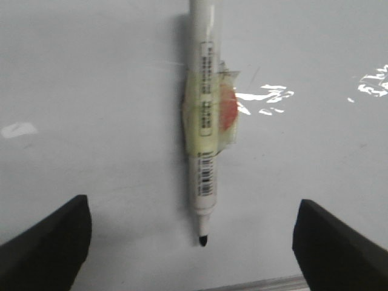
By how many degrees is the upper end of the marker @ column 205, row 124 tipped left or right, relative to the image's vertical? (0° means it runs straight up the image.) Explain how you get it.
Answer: Ends: upper column 208, row 0; lower column 202, row 245
Result: Right by 1 deg
